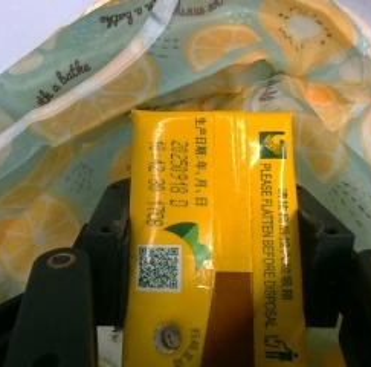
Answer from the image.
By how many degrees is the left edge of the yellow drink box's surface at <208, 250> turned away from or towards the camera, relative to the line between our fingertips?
Towards by 1 degree.
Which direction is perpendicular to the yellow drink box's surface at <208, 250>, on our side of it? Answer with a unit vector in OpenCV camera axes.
x=0.04, y=-0.28, z=-0.96
